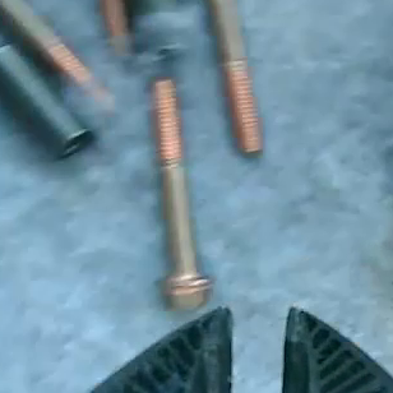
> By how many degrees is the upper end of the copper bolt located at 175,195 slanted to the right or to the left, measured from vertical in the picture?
7° to the left
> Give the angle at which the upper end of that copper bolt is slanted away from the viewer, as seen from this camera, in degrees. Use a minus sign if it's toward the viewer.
5
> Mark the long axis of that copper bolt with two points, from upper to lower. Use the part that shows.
161,78 and 189,309
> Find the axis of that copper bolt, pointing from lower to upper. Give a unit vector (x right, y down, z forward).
(-0.11, -0.99, 0.07)
